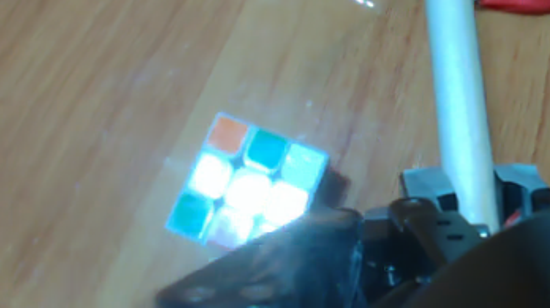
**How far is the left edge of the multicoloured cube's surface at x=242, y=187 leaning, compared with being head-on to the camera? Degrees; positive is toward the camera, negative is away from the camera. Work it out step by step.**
Normal (right, down, forward): [-0.08, -0.13, -0.99]
Result: -7

